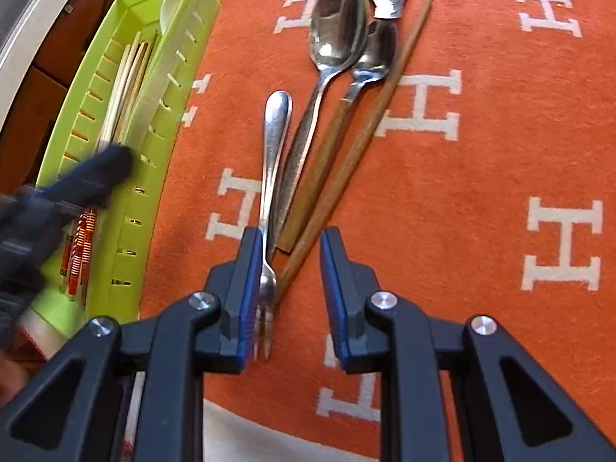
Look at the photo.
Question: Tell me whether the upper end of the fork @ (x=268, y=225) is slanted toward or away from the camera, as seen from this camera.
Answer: away from the camera

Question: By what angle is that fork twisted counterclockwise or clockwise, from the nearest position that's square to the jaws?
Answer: 2° clockwise

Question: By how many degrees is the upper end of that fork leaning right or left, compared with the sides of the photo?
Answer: 2° right

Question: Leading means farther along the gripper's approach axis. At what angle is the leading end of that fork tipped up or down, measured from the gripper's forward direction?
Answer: 52° up

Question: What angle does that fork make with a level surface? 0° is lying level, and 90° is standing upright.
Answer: 1°

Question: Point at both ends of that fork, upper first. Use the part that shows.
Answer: (x=275, y=90) and (x=264, y=360)

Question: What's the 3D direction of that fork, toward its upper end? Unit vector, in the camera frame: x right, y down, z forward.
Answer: [0.01, -0.99, 0.15]

